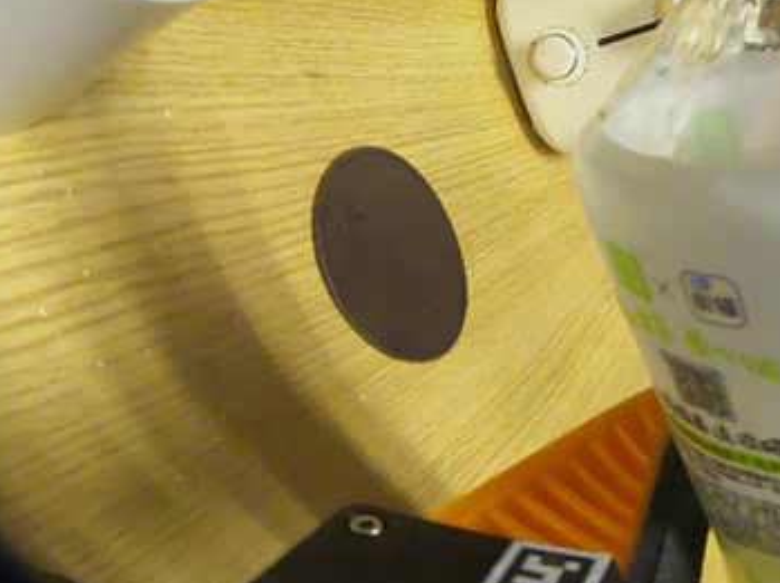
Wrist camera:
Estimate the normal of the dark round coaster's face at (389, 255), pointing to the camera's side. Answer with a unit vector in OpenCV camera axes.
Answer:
(0.74, -0.18, -0.65)
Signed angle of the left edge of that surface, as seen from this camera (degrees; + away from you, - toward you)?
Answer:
-49
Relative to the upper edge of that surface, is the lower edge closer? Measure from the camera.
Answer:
yes
